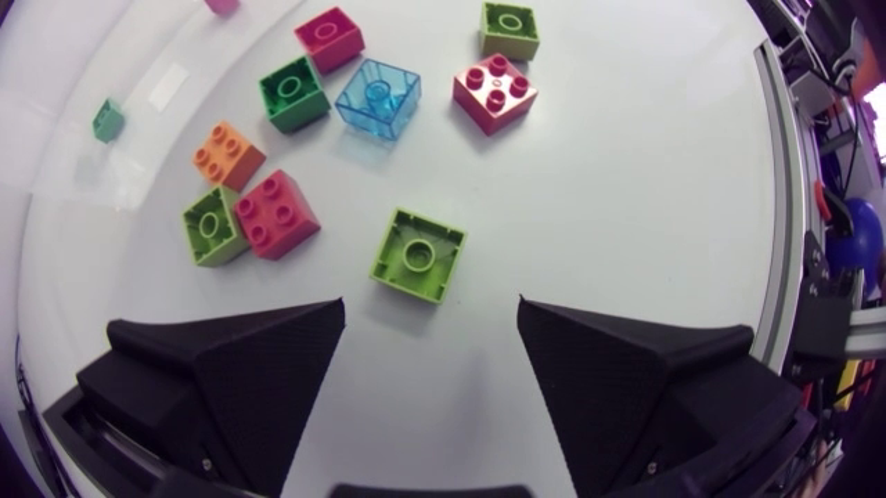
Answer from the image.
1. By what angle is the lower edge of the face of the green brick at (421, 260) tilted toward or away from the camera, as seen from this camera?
7 degrees toward the camera.
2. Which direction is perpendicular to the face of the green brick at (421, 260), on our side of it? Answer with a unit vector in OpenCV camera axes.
(-0.03, -0.16, -0.99)
